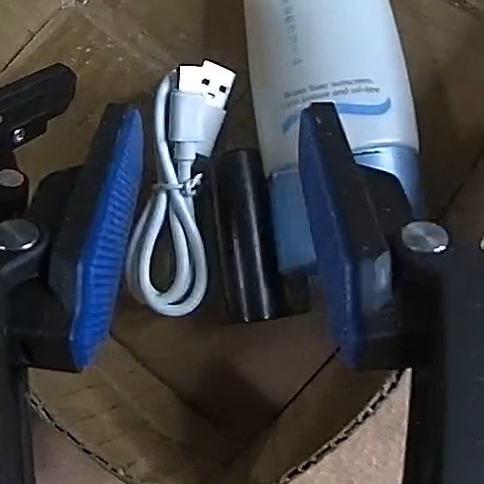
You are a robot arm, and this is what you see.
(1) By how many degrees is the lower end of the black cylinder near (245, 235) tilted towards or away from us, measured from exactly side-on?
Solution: 6 degrees towards us
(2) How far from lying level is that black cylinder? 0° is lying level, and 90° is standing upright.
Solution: 2 degrees
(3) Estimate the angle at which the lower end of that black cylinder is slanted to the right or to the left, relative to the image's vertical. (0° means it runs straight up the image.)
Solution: 7 degrees to the right
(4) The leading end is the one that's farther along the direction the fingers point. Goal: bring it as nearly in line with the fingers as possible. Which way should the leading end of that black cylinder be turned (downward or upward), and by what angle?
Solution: turn it 44 degrees downward
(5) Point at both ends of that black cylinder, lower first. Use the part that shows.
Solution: (256, 321) and (234, 148)
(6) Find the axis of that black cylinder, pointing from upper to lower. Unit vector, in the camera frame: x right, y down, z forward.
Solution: x=0.12, y=0.99, z=-0.09
